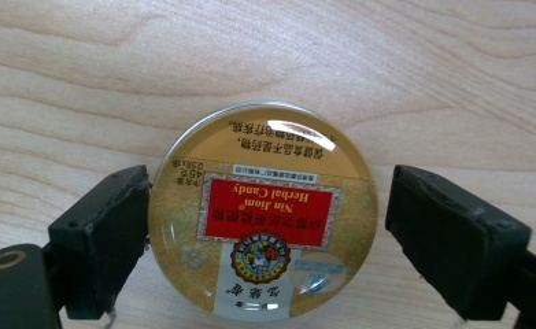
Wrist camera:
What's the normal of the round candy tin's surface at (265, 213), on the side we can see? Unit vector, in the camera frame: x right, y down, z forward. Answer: x=0.16, y=0.23, z=-0.96
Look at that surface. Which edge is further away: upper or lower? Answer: Lower.
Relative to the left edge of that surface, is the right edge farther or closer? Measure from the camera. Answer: Farther.
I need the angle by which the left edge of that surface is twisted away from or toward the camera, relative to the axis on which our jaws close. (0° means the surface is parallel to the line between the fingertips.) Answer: Toward by 4°.
